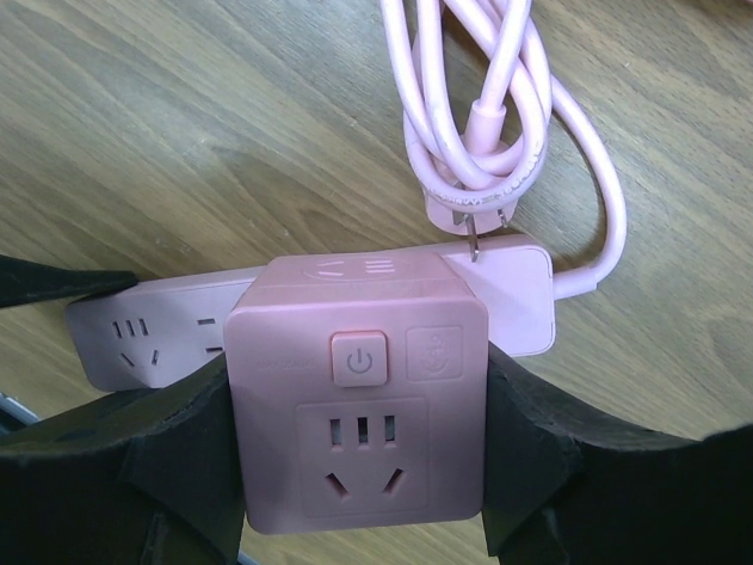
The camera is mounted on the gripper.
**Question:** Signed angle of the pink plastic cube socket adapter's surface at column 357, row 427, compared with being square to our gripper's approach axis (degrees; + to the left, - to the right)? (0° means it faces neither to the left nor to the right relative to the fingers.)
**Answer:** -4

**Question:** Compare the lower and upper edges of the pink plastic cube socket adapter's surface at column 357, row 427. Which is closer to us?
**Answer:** the upper edge

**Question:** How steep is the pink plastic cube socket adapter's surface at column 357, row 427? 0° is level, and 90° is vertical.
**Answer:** 12 degrees

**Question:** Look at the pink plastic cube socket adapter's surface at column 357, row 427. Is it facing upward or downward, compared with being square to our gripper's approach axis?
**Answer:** upward

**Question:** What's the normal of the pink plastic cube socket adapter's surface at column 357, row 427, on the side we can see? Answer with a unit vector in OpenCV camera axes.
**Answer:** [0.04, 0.18, -0.98]

